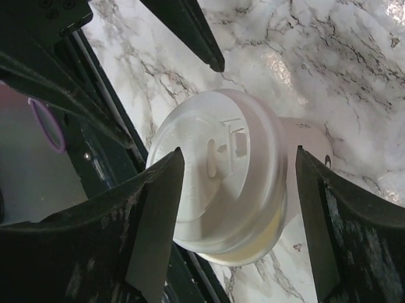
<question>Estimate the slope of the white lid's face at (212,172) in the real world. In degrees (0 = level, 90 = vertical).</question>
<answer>15°</answer>
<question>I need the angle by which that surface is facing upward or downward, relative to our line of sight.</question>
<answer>upward by 6°</answer>
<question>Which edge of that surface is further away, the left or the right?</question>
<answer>the left edge</answer>
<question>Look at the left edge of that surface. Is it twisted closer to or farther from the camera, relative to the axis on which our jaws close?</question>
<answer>farther from the camera</answer>
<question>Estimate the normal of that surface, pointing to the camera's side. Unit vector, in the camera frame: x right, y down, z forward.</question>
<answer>[-0.69, -0.13, -0.71]</answer>
